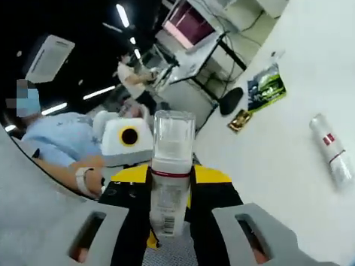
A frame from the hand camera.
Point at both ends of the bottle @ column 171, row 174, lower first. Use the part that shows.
column 165, row 236 and column 176, row 111
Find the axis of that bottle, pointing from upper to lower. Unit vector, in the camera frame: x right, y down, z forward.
[-0.07, 0.95, 0.31]
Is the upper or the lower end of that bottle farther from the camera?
The lower end
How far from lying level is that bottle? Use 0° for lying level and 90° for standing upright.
38 deg
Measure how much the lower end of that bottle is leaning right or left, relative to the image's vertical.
Left by 5 deg
